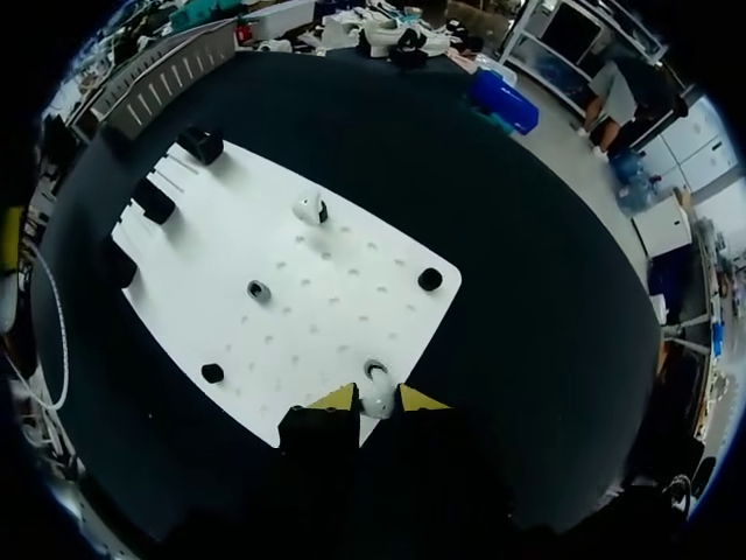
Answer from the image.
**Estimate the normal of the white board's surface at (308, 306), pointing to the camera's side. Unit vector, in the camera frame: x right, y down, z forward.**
[0.08, -0.22, -0.97]

